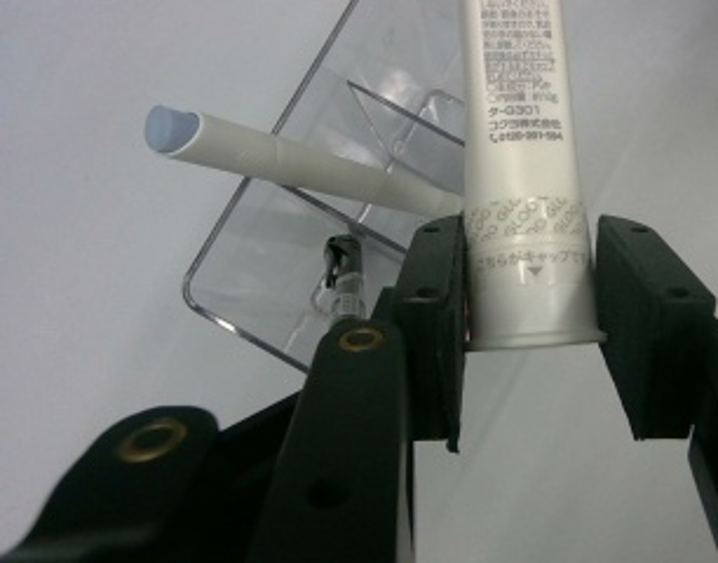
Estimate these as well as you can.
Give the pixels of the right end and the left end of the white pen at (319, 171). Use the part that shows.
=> (462, 208) and (145, 126)
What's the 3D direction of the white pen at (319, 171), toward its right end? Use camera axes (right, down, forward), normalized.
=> [0.65, 0.00, 0.76]
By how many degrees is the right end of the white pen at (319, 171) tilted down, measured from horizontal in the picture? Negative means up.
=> 15
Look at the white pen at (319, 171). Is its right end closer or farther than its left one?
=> Farther
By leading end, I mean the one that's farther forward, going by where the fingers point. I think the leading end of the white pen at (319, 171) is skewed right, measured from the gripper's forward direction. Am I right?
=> Yes
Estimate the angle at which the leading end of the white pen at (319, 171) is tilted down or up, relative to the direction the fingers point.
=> 18° down
